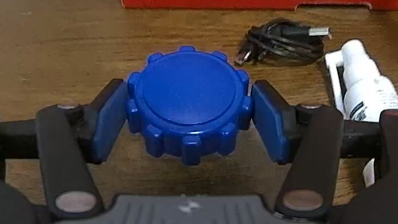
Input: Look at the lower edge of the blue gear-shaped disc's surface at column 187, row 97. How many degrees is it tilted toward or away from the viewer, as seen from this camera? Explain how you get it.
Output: Normal (right, down, forward): [-0.02, -0.60, -0.80]
Result: toward by 39 deg
